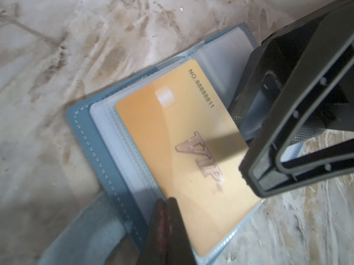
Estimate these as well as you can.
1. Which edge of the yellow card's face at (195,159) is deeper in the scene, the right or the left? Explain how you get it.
Normal (right, down, forward): [0.27, -0.05, -0.96]
Result: the right edge
